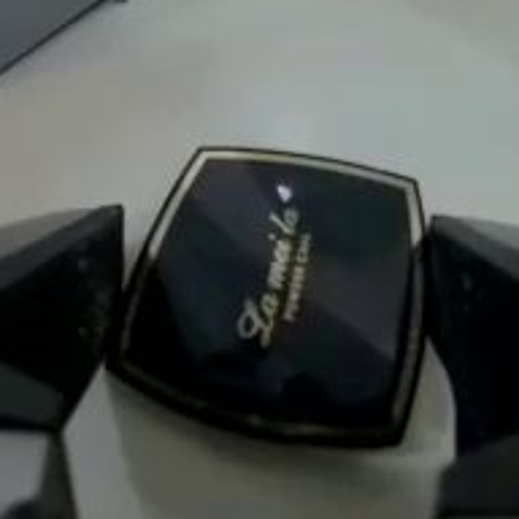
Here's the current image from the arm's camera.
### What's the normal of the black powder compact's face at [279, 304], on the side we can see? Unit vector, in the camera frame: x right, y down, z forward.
[-0.04, -0.27, -0.96]

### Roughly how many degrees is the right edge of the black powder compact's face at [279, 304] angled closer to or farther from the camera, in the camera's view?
0°.

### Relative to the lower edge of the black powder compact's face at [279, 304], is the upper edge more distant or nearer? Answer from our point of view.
More distant.

